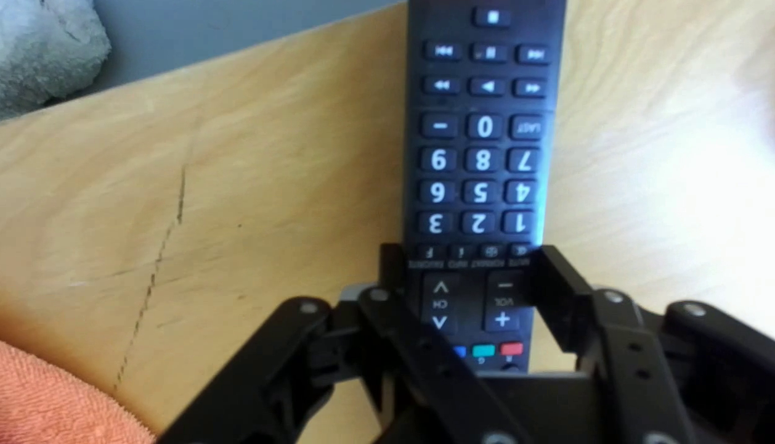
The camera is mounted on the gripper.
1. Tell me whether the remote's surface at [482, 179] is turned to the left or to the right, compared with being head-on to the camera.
right
